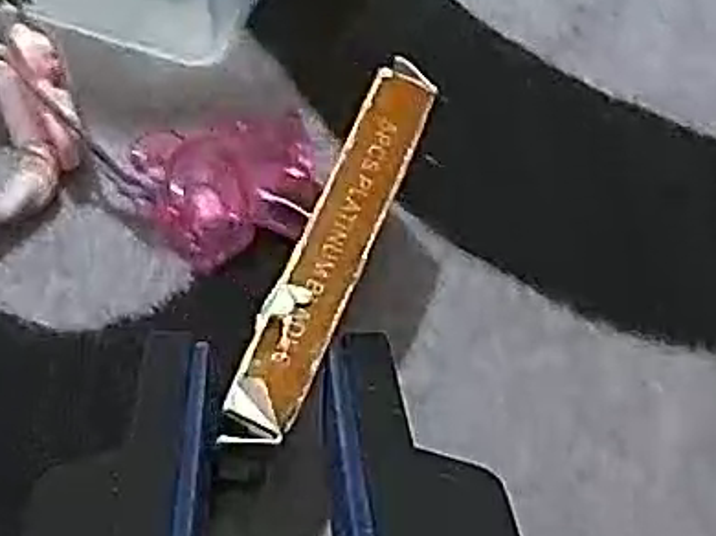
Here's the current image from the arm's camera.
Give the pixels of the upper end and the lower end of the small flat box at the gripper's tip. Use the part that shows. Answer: (417, 68) and (227, 473)
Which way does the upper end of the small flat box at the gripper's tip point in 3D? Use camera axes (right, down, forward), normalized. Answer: (0.37, -0.83, 0.42)
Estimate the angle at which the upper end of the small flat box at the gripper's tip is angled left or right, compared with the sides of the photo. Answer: right by 25°
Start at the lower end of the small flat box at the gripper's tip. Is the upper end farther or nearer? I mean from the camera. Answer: farther
